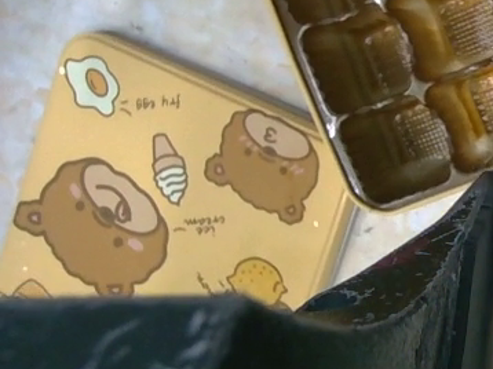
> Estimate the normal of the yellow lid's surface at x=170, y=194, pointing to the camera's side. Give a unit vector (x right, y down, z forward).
(-0.59, 0.21, -0.78)
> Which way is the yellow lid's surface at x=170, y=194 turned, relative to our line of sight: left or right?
Left.
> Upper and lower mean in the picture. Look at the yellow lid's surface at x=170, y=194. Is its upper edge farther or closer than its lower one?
Closer.
